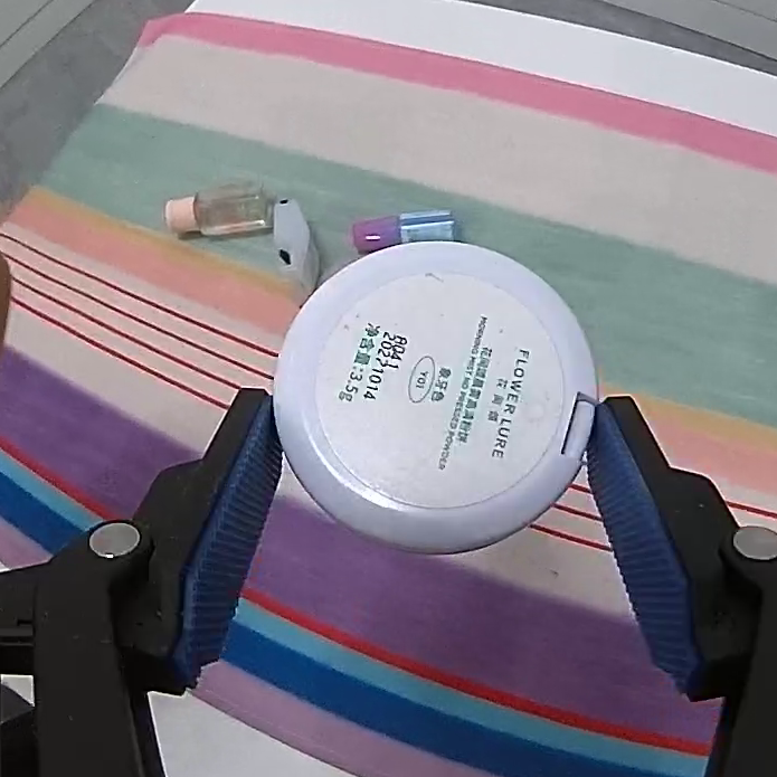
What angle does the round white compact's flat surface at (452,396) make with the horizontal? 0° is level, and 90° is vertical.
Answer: 7 degrees
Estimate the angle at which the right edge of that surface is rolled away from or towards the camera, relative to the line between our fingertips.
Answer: Towards the camera by 1 degree
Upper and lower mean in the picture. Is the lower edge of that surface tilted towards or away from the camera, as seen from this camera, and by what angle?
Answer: Towards the camera by 15 degrees
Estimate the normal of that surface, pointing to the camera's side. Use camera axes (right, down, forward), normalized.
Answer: [-0.07, -0.27, -0.96]
